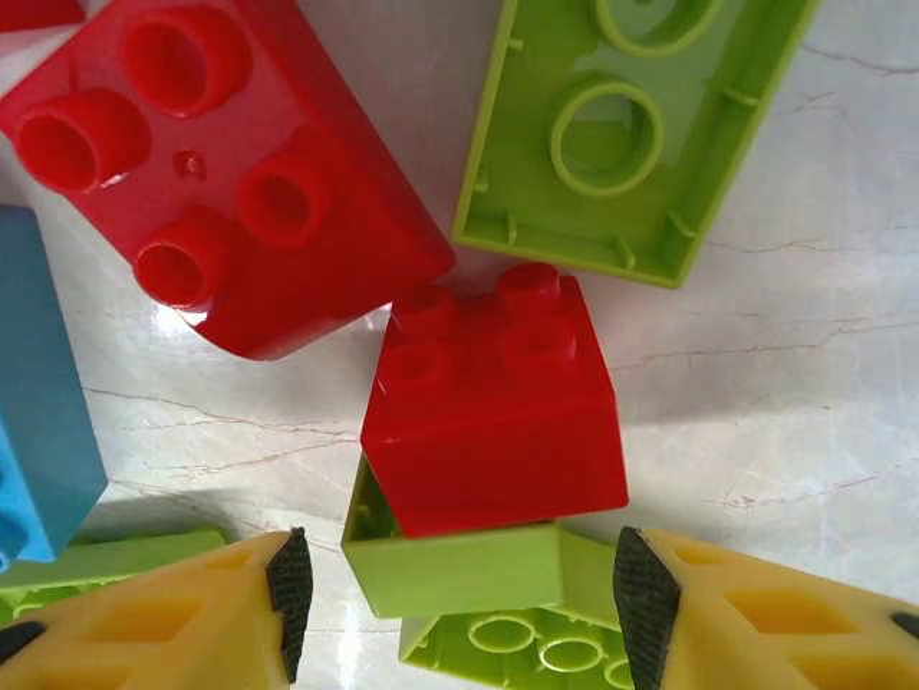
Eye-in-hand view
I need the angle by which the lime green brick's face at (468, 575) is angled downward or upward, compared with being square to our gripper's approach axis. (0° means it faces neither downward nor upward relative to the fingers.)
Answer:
6 degrees downward
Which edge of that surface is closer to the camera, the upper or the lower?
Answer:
The upper edge
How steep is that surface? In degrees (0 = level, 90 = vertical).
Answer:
2 degrees
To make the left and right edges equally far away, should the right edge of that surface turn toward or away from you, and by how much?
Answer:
0 degrees
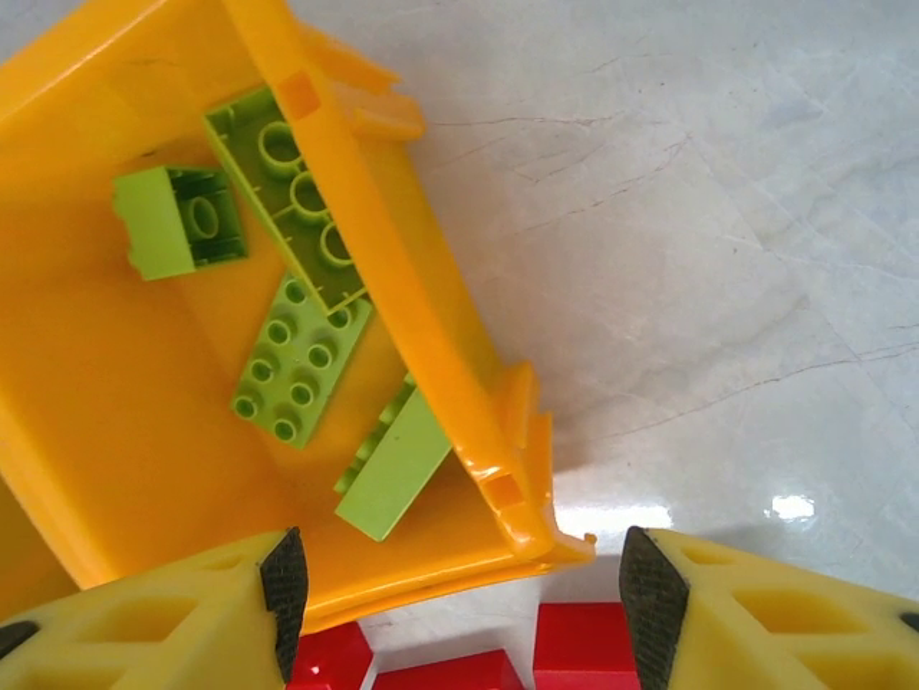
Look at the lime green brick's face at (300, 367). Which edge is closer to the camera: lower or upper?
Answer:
The upper edge
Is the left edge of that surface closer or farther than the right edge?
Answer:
Farther
